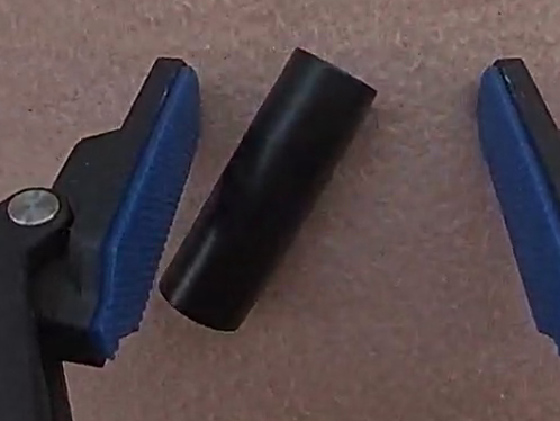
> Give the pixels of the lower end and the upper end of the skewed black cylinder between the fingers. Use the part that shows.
(190, 320) and (337, 67)
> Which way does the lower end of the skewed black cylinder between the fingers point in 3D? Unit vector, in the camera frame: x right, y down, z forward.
[-0.48, 0.85, 0.19]
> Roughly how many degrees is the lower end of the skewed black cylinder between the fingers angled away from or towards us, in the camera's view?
11 degrees away
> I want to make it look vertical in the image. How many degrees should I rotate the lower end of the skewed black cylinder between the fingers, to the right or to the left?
turn it 30 degrees right
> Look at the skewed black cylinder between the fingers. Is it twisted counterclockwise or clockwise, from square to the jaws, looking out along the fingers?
CW
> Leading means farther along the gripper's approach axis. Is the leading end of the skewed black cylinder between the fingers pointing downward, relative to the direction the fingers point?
no
